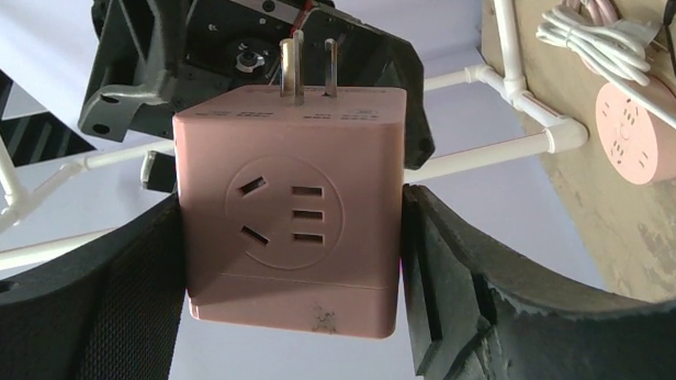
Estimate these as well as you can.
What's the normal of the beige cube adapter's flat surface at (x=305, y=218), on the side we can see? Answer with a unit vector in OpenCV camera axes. (-0.12, 0.40, -0.91)
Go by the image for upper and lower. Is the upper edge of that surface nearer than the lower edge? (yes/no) yes
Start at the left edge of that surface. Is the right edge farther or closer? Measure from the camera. closer
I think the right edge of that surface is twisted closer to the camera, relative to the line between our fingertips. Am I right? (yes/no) yes
